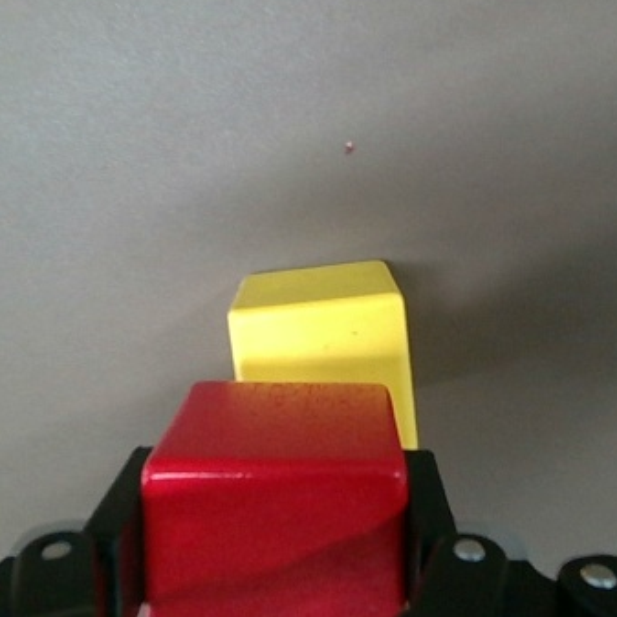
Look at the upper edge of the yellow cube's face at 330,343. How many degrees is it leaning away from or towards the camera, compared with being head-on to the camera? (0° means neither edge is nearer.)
Towards the camera by 16 degrees
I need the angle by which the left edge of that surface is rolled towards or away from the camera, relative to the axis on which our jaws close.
Towards the camera by 1 degree
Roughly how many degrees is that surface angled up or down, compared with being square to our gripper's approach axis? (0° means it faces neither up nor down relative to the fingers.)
Down by 1 degree
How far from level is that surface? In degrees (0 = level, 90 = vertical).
3 degrees
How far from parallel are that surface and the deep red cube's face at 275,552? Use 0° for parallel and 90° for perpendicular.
1 degree
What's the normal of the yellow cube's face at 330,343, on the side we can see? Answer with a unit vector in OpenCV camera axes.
(-0.01, 0.23, -0.97)
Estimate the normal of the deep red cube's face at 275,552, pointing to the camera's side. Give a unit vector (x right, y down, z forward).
(0.00, 0.22, -0.98)
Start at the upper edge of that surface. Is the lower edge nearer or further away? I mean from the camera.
Further away
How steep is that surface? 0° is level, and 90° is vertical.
3 degrees
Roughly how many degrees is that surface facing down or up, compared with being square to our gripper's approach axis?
0 degrees
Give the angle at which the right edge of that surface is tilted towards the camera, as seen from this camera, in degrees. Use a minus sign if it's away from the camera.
3
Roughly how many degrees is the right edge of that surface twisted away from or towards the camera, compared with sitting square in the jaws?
Away from the camera by 1 degree
